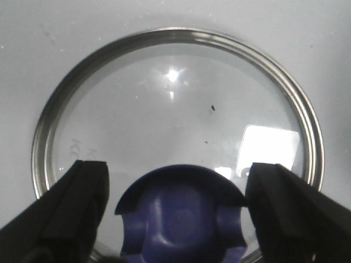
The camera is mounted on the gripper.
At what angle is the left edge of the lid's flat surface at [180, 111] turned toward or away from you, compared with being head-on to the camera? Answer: Toward me by 2°.
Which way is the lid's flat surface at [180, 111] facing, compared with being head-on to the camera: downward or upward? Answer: Downward.
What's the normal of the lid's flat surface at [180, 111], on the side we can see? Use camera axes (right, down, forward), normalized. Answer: x=0.01, y=0.30, z=-0.96
